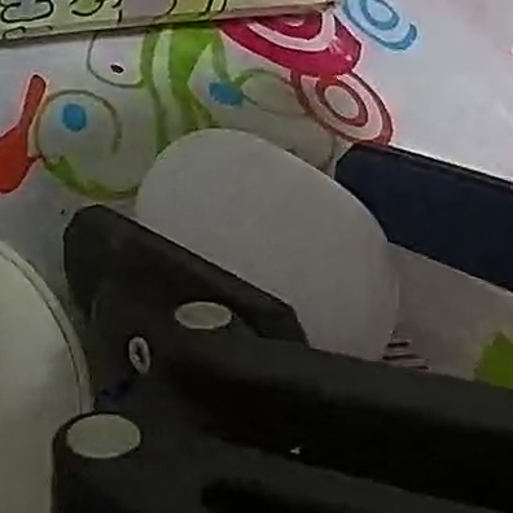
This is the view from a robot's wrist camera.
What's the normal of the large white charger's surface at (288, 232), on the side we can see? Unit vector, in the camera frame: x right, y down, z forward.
x=0.41, y=-0.47, z=-0.79
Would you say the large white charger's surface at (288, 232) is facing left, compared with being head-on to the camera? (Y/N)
N
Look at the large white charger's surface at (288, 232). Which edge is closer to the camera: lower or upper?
Lower.
